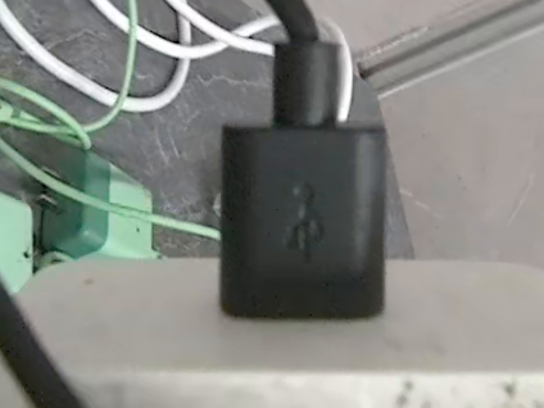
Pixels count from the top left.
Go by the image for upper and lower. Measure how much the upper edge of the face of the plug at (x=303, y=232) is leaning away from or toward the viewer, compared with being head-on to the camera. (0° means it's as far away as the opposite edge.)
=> Toward by 7°
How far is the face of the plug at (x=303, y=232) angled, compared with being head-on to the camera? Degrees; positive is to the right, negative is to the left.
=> 2
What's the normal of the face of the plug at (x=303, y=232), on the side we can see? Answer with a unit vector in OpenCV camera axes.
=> [0.01, 0.09, -1.00]
